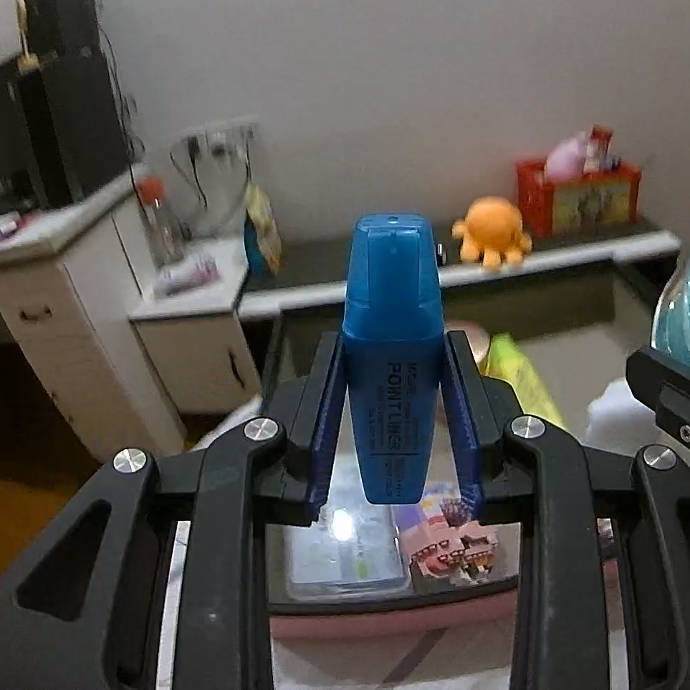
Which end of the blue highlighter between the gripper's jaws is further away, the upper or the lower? Lower
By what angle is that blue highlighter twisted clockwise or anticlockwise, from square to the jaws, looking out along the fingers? 1° anticlockwise
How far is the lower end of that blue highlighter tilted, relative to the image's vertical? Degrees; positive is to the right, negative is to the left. 0
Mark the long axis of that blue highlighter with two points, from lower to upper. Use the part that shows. (x=396, y=504) and (x=394, y=214)
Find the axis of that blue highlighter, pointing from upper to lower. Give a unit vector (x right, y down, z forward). (0.06, 0.84, 0.54)
